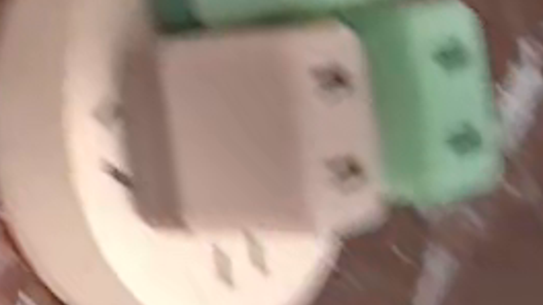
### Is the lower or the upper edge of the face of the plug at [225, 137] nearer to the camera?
Upper

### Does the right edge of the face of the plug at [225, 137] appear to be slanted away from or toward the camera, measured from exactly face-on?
Toward

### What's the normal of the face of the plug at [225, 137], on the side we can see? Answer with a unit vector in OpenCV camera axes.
[-0.54, 0.18, -0.82]

